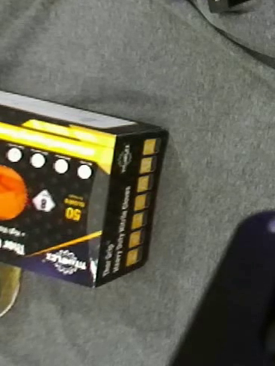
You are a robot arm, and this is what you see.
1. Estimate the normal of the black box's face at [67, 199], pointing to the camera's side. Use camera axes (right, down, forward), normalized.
[-0.58, 0.17, -0.79]
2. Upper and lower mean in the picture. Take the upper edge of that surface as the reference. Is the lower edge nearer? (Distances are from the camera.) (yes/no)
No.
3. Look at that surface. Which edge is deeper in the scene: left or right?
The left edge.
